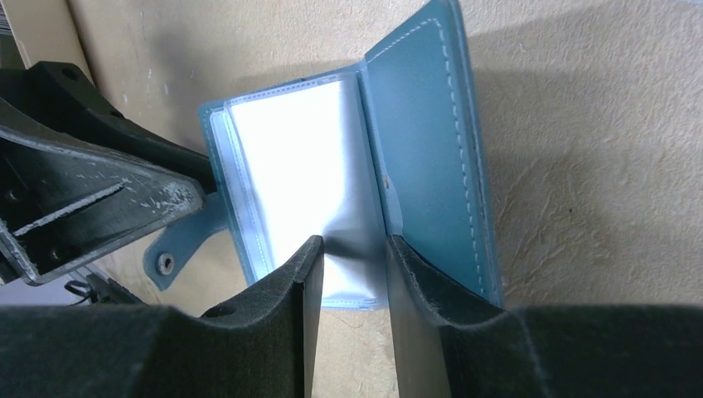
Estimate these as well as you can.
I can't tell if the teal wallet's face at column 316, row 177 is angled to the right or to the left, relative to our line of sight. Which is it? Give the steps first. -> Normal (right, down, forward): (-0.43, 0.32, -0.85)
Result: To the left.
